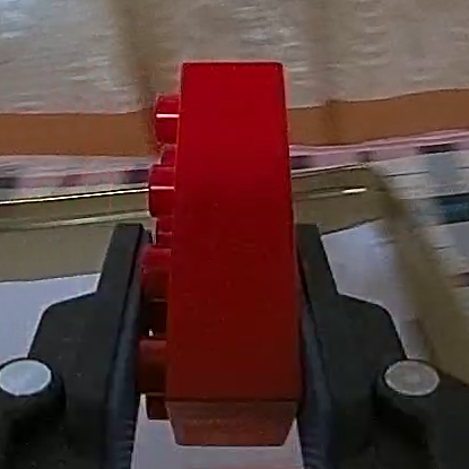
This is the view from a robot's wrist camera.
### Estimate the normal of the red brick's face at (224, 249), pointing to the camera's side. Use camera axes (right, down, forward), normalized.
x=0.00, y=-0.48, z=-0.88

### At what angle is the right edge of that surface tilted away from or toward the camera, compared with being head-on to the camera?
toward by 1°

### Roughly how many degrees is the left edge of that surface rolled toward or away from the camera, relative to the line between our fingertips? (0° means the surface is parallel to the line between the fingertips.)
away by 2°

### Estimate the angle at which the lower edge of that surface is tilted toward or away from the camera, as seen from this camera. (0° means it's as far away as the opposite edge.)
toward by 28°

